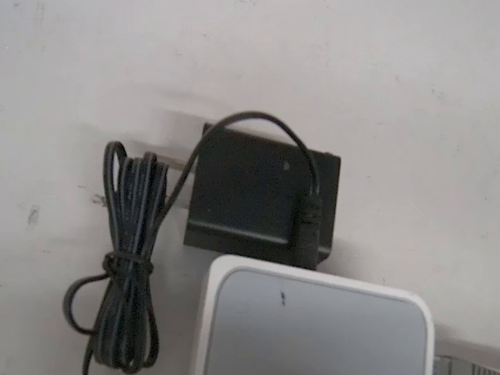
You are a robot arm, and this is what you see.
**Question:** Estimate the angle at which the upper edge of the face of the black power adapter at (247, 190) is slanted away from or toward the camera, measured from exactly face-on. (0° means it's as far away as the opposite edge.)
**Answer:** 24 degrees away

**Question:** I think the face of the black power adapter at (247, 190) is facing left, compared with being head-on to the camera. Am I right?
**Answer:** nope

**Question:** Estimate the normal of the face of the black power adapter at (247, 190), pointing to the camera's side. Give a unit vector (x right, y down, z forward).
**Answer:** (0.18, -0.40, -0.90)

